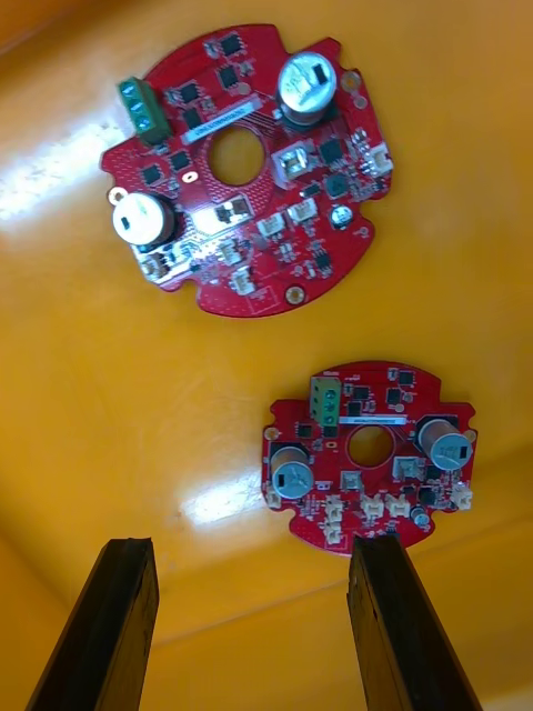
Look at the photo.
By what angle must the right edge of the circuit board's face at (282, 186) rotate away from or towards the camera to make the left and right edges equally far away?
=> 0 deg
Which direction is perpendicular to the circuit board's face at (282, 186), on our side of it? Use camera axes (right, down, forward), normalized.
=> x=-0.04, y=0.24, z=-0.97
